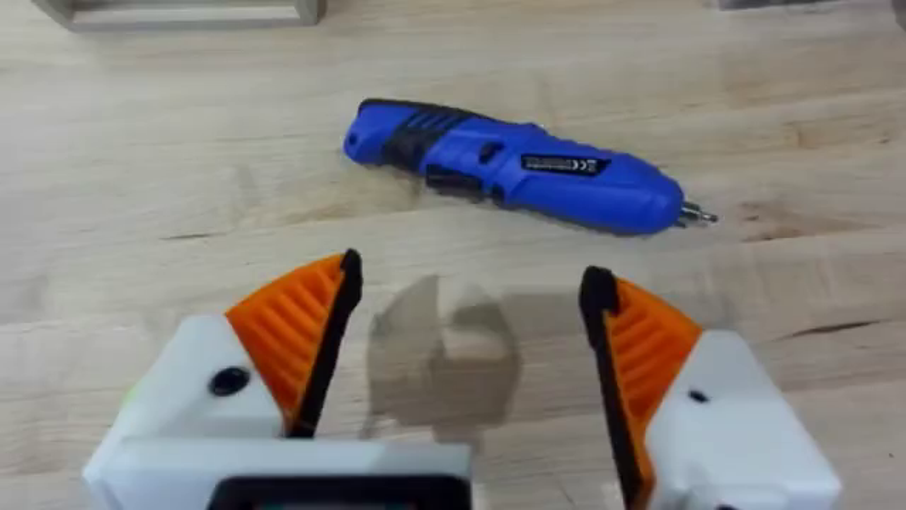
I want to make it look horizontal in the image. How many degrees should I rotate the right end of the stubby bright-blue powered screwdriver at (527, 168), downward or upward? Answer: turn it upward by 15°
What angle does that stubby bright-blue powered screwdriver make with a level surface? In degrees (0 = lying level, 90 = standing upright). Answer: 2°
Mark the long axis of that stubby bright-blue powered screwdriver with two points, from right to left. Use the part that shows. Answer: (717, 220) and (349, 119)
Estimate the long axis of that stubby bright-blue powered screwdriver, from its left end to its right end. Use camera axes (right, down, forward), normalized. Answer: x=0.95, y=0.29, z=-0.15
